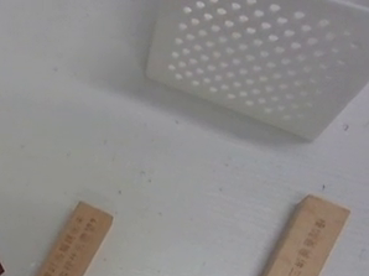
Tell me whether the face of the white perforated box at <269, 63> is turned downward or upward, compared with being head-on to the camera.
down
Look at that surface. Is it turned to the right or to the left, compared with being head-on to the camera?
left
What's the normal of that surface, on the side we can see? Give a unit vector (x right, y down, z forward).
[-0.39, 0.77, -0.51]
